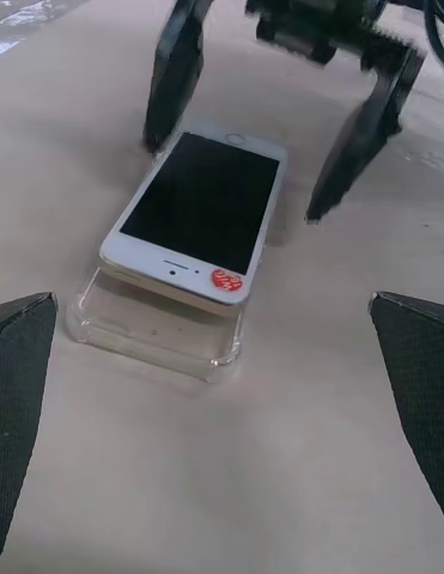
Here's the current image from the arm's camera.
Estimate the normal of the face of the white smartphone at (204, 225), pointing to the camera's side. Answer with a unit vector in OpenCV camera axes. x=0.25, y=-0.66, z=-0.71
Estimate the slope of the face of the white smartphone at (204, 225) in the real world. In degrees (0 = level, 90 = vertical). 2 deg
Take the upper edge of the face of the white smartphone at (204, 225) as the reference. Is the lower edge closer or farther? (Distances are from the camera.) closer
